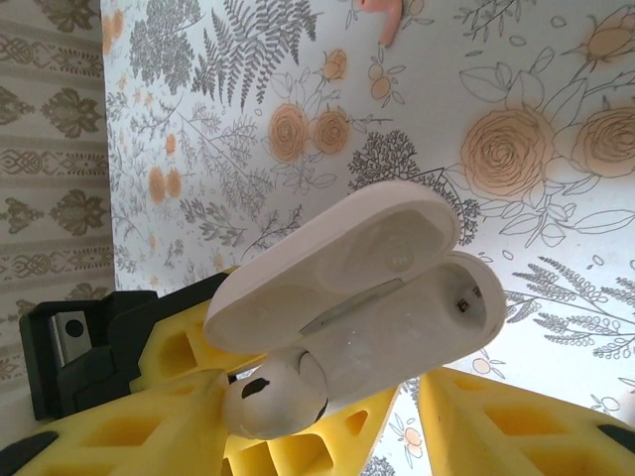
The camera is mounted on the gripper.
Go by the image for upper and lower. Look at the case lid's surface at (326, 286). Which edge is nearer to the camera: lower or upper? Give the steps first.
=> Normal (right, down, forward): (0.12, 0.68, -0.72)
Result: the upper edge
